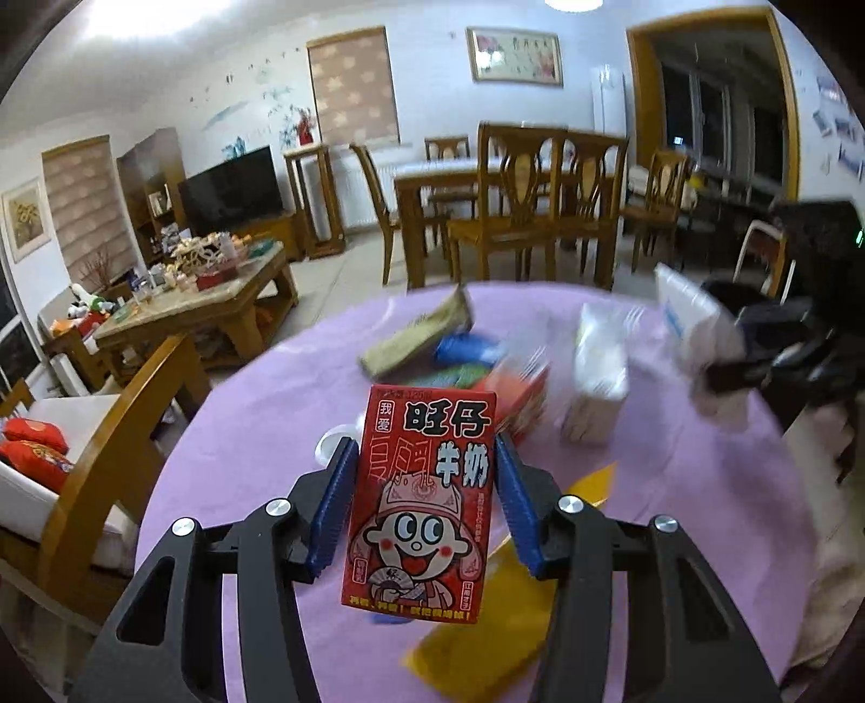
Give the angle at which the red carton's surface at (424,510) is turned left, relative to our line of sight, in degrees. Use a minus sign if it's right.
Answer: 6
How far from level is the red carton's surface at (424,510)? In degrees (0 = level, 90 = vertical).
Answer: 23 degrees
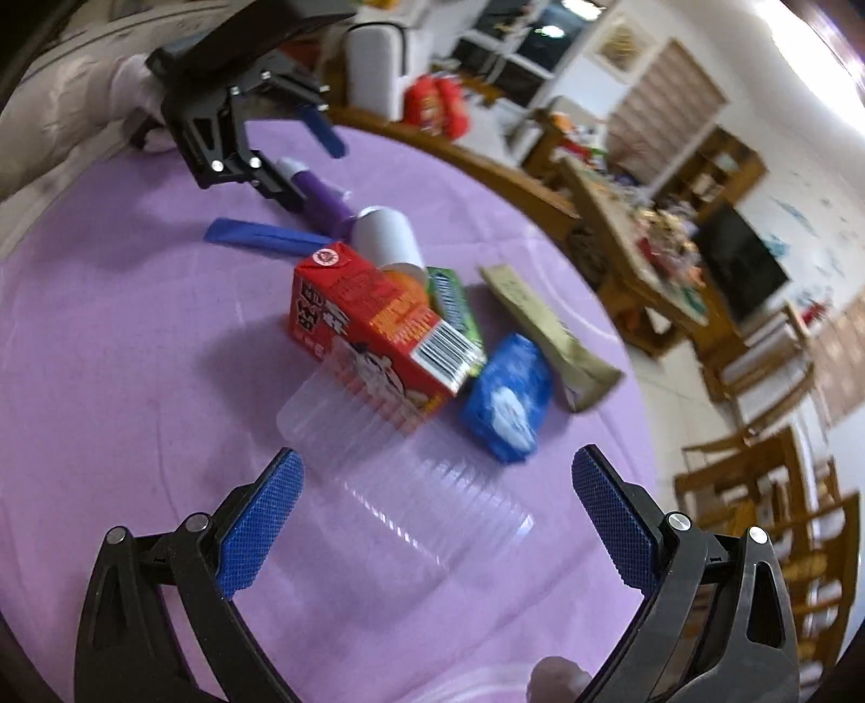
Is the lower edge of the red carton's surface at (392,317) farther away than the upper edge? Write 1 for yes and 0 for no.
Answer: 0
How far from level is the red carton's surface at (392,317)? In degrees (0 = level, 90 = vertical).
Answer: 3 degrees
